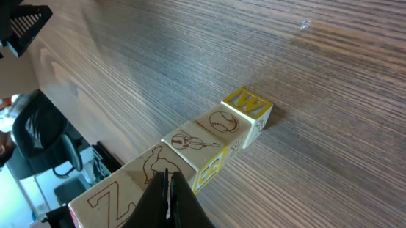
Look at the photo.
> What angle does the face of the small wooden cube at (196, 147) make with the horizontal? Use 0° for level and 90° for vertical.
89°
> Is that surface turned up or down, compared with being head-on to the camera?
up
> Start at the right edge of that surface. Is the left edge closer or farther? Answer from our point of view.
closer
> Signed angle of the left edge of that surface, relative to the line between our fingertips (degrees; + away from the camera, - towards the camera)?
-5
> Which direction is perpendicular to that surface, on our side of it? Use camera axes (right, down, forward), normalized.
[0.18, -0.73, -0.66]
